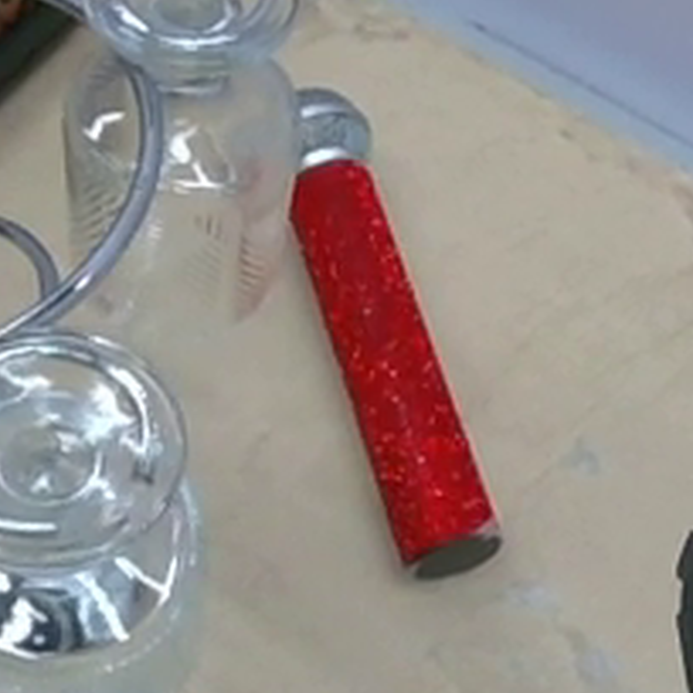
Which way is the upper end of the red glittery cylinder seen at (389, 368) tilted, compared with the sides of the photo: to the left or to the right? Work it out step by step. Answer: Ends: upper (315, 165); lower (461, 571)
Result: Left
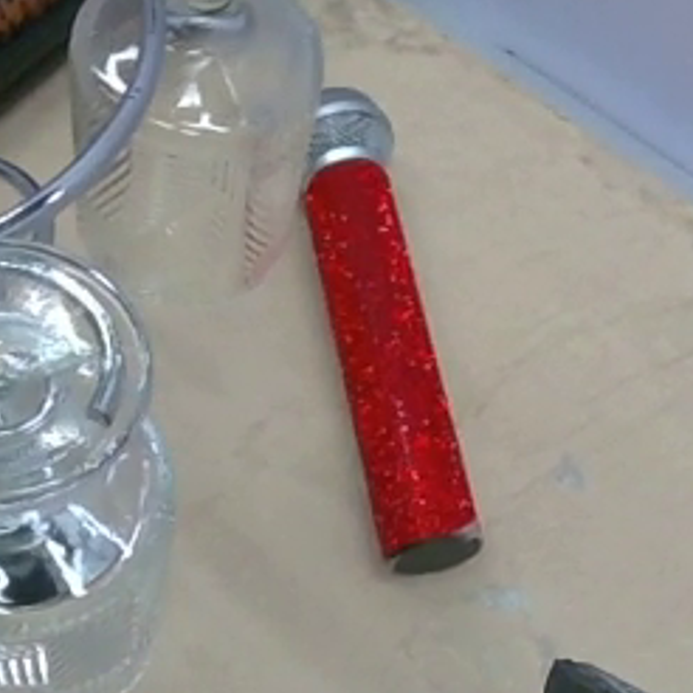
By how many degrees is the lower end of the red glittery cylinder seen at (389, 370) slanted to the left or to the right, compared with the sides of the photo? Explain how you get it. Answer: Ends: lower (432, 570); upper (344, 161)
Result: Right by 12°
